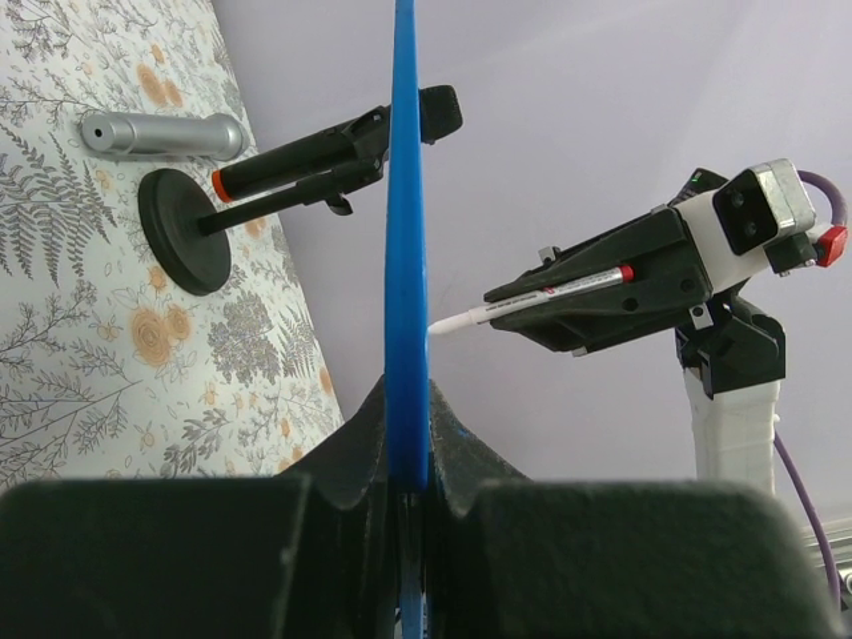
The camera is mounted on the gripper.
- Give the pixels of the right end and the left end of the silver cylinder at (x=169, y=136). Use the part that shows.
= (x=247, y=140) and (x=81, y=130)
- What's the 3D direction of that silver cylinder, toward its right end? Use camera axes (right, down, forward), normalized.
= (0.09, -0.30, 0.95)
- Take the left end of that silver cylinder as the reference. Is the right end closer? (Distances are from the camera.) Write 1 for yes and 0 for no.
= 0
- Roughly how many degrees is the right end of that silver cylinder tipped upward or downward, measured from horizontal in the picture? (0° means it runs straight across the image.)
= Downward by 4 degrees.
